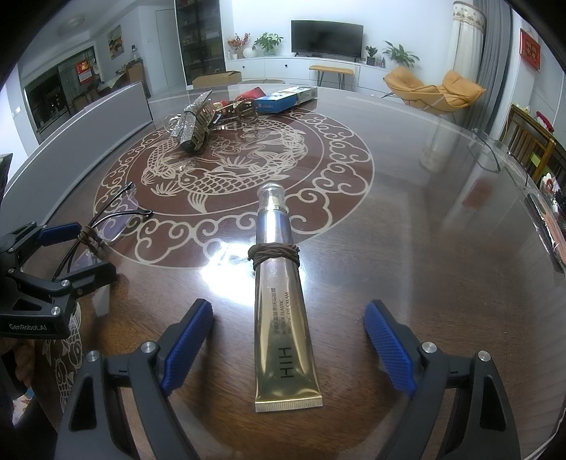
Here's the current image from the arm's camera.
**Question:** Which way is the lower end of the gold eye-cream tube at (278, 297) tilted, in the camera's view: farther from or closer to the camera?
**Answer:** Closer

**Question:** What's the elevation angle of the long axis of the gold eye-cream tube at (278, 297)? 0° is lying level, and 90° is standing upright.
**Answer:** 2°

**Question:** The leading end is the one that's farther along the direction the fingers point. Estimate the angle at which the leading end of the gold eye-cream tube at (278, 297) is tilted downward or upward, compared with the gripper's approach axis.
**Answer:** 41° up

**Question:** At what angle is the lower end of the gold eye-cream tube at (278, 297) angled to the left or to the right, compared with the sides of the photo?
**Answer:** 5° right

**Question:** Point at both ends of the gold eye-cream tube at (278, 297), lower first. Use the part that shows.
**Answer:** (289, 410) and (269, 182)

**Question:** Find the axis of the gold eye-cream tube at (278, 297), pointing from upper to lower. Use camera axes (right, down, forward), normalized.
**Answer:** [0.08, 0.79, -0.61]

